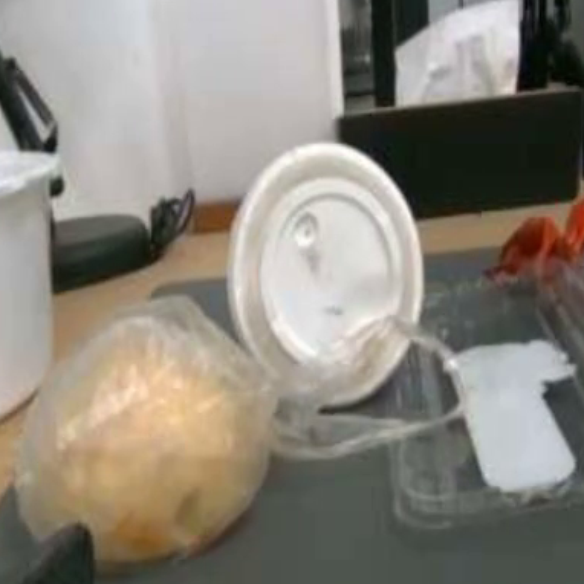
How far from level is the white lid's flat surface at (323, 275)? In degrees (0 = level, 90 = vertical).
73 deg.
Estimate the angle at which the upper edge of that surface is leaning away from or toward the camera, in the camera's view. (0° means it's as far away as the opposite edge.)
Away by 7 deg.
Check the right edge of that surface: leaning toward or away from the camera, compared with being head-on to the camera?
Away.
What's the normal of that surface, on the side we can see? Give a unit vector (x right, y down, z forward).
x=0.13, y=-0.11, z=-0.99
